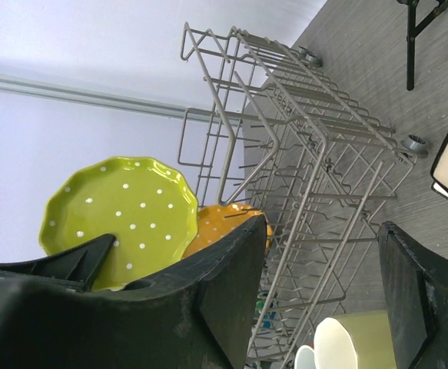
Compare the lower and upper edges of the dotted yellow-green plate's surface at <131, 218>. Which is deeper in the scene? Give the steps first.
Normal (right, down, forward): (0.01, -0.39, -0.92)
Result: upper
